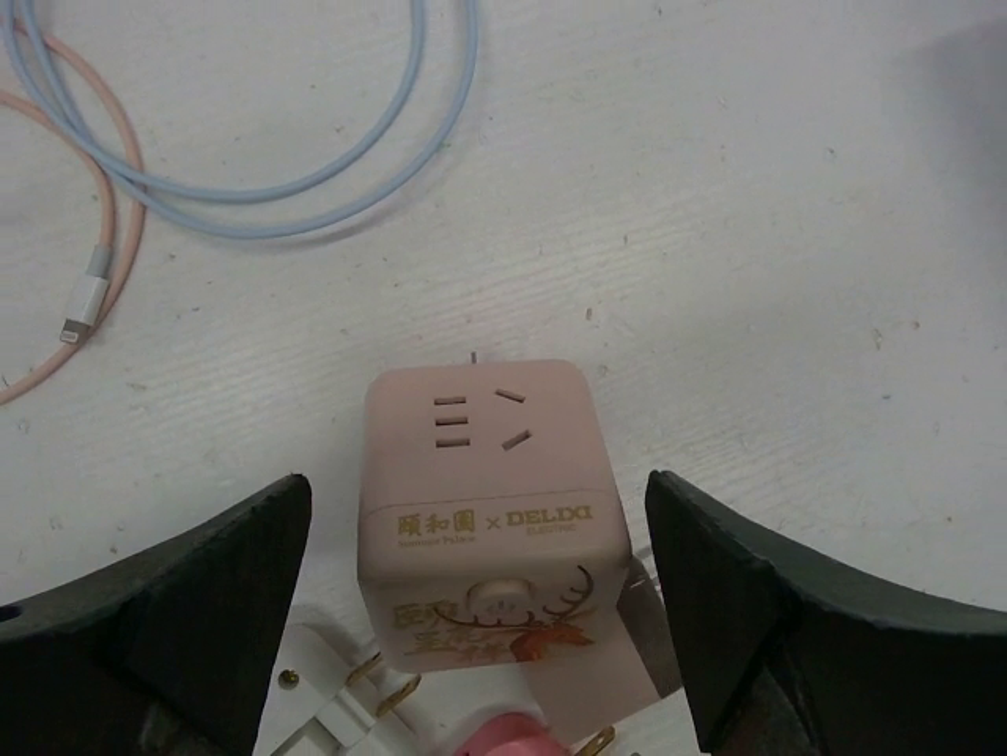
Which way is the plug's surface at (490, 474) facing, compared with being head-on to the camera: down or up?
up
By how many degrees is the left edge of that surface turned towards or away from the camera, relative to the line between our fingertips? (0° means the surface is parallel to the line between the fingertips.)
0 deg
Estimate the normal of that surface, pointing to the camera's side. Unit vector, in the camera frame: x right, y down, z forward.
(0.00, -0.71, -0.71)
